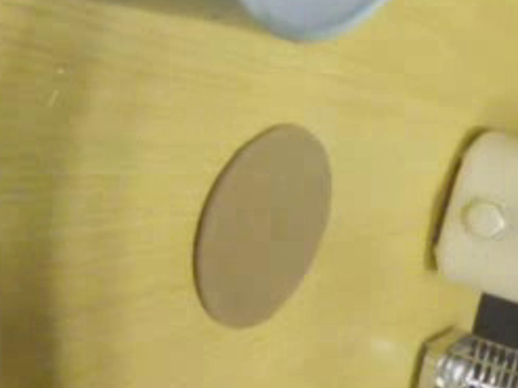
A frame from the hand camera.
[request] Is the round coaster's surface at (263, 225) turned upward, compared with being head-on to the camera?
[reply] no
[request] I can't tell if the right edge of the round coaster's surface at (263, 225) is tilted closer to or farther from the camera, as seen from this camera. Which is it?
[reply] farther from the camera
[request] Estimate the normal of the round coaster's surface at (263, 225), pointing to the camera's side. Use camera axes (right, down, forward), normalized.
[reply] [0.77, 0.32, -0.55]
